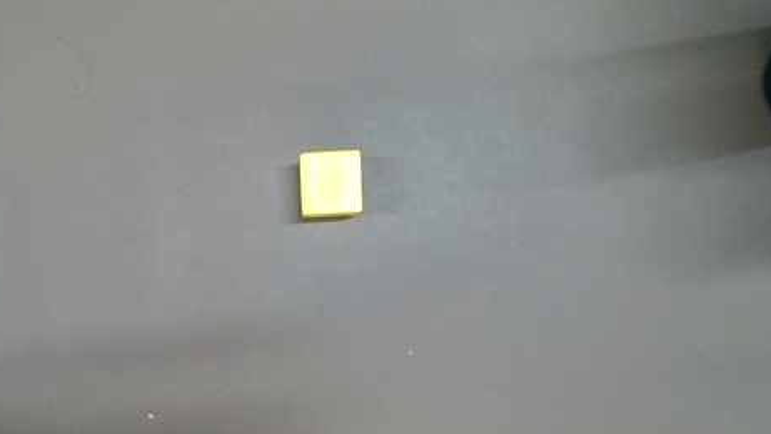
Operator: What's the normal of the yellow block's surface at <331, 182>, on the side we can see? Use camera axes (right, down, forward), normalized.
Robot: [0.10, -0.03, -0.99]
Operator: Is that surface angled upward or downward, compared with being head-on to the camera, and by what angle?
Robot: upward by 5 degrees
